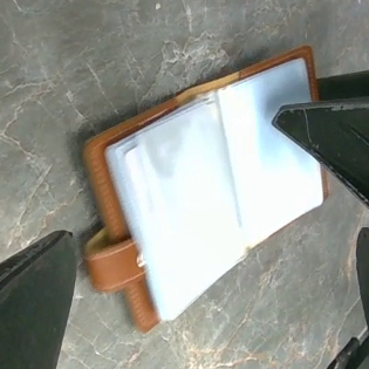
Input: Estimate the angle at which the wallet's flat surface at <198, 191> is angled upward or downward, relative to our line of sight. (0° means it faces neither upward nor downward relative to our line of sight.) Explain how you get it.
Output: Normal (right, down, forward): x=0.65, y=0.15, z=-0.74
Result: Down by 12°.
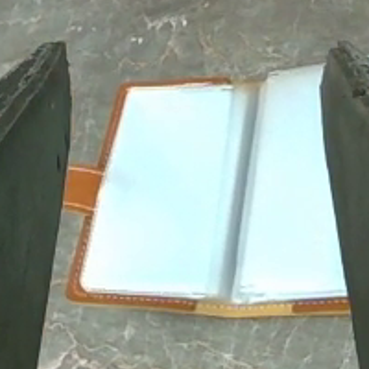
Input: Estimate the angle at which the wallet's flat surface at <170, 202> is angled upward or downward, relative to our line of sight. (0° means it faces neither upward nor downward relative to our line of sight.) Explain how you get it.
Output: Normal (right, down, forward): x=-0.27, y=-0.43, z=-0.86
Result: Up by 25°.
